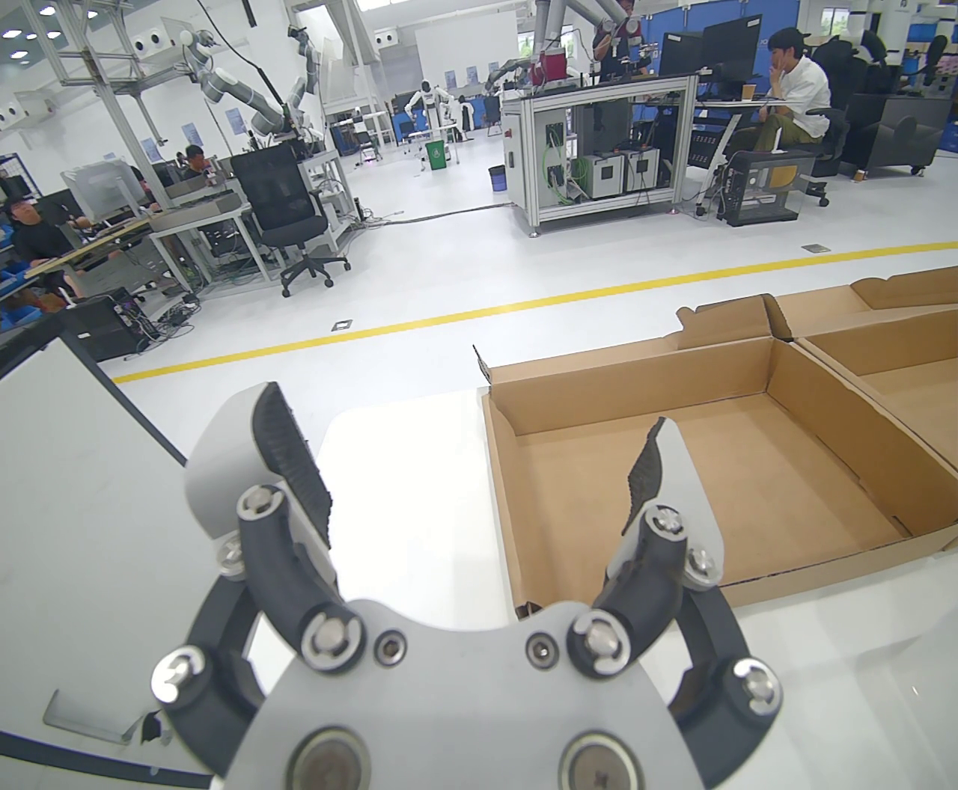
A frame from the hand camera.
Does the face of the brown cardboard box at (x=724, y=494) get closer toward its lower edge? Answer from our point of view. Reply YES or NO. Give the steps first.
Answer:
Normal (right, down, forward): x=-0.16, y=-0.77, z=-0.62
Result: YES
